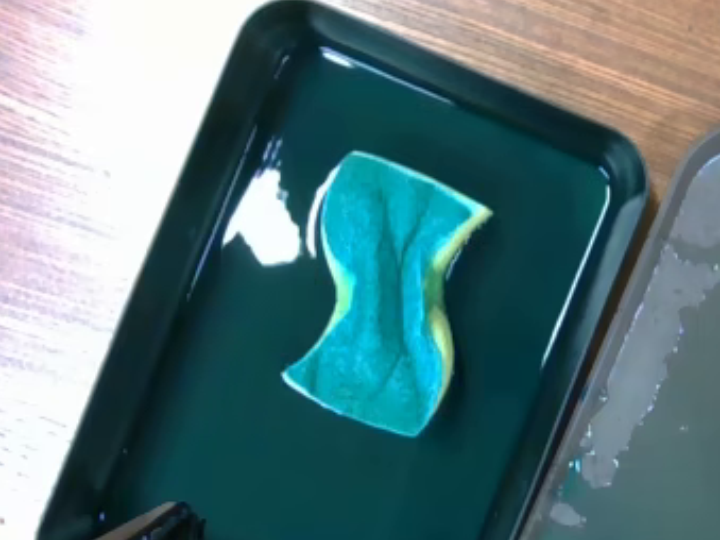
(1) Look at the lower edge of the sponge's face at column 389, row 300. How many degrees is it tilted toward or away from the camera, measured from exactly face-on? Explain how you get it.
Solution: Normal (right, down, forward): (-0.15, 0.02, -0.99)
Result: away from the camera by 4°
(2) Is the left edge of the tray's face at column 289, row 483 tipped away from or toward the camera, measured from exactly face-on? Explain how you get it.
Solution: Normal (right, down, forward): (-0.15, -0.02, -0.99)
Result: away from the camera
